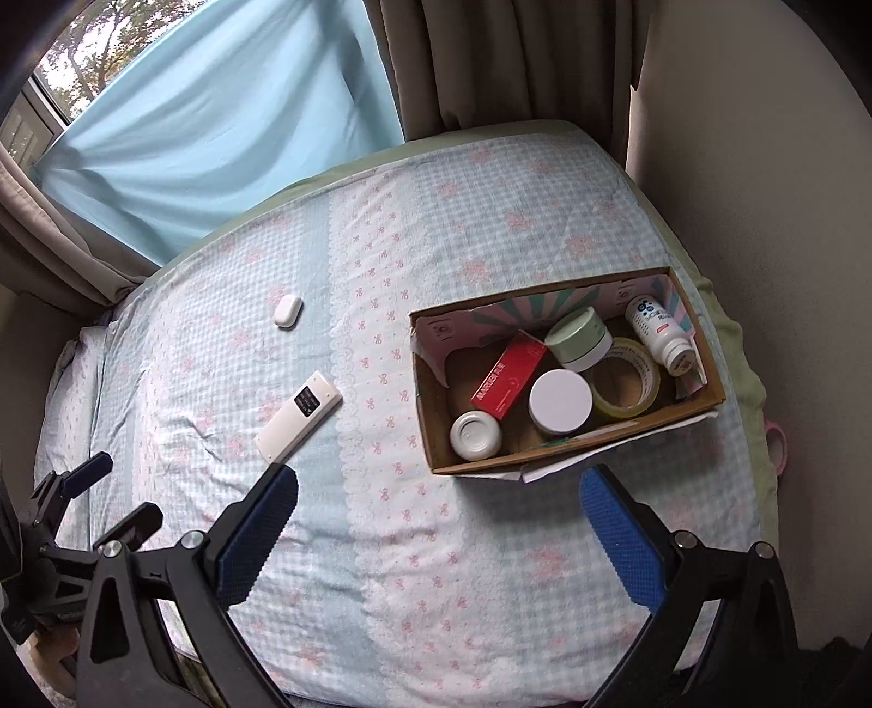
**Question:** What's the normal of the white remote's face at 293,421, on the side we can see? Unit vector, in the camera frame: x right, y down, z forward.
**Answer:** [-0.18, -0.34, -0.92]

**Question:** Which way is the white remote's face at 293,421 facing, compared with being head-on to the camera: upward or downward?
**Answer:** up

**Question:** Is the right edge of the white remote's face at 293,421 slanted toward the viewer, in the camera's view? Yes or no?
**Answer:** yes

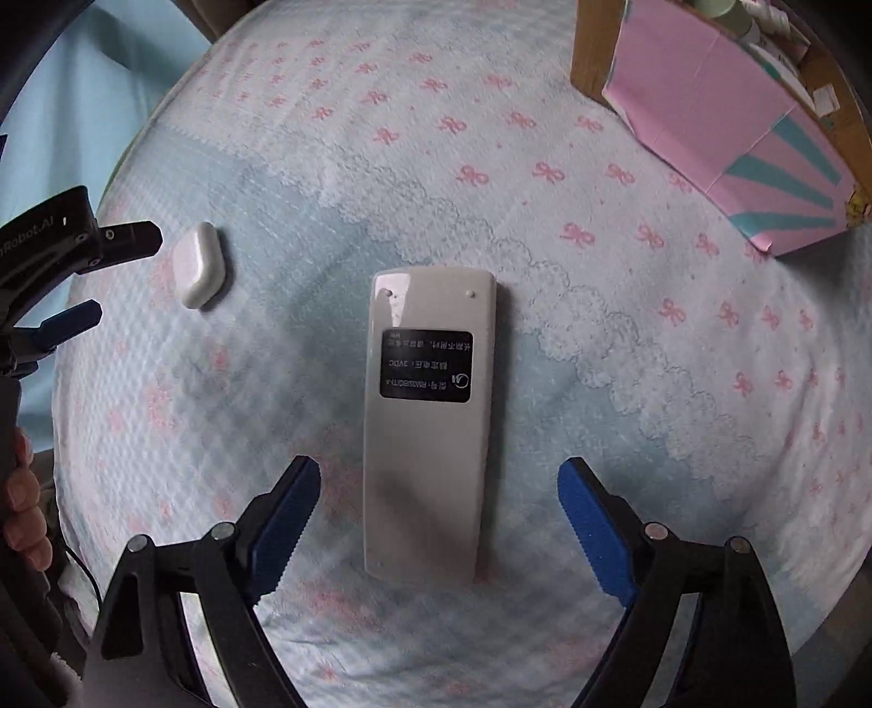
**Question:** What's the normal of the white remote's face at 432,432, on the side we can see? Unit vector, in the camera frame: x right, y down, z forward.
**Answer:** [-0.15, -0.03, -0.99]

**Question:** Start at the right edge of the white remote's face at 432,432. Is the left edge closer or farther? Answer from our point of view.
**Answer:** farther

